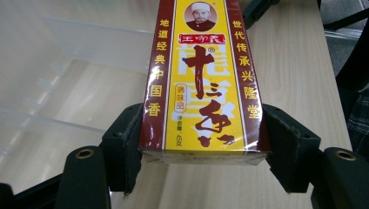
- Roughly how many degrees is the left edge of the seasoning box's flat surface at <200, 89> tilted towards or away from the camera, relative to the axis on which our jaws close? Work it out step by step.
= Normal (right, down, forward): [0.00, -0.48, -0.88]
Line between the fingertips: [1.00, 0.00, 0.00]
Result: 0°
